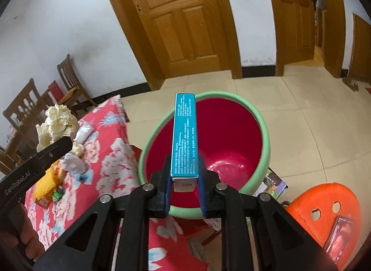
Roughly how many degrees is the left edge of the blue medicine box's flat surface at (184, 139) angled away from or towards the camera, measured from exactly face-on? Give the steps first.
Normal (right, down, forward): [0.02, -0.56, -0.83]
Result: 1 deg towards
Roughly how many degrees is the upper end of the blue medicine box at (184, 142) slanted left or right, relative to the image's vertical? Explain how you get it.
Ends: upper (184, 92); lower (185, 191)
Result: 0 deg
